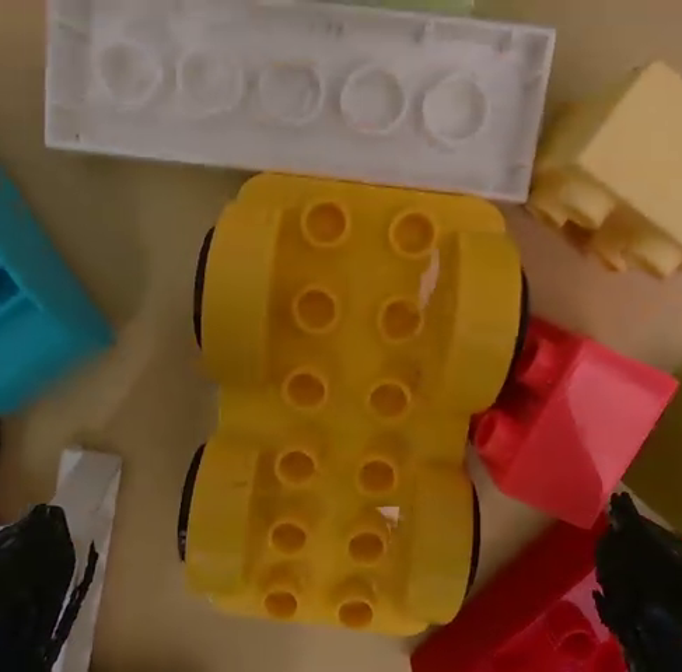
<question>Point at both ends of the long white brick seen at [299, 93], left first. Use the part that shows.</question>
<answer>[37, 70] and [544, 117]</answer>
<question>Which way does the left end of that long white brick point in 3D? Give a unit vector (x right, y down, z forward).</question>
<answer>x=-1.00, y=-0.08, z=-0.04</answer>
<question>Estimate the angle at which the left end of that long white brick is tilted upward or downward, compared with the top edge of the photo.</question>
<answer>5° up.</answer>
